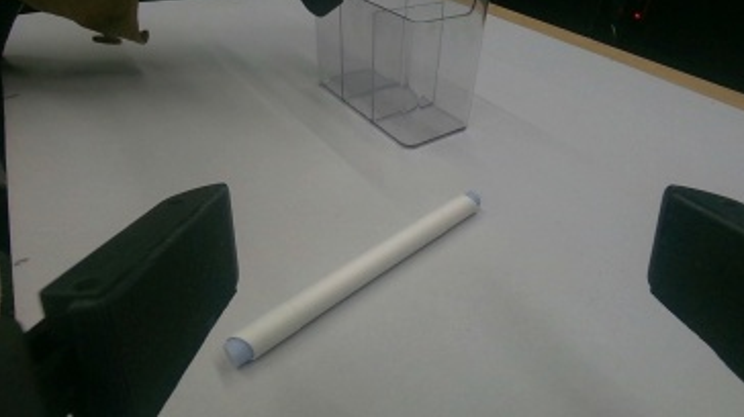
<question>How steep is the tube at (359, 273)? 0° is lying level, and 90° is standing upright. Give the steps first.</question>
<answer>Ends: right (477, 197); left (226, 358)
Axis, left to right (right, down, forward): x=0.75, y=-0.41, z=0.51
Up: x=0.04, y=-0.76, z=-0.65
Result: 1°</answer>
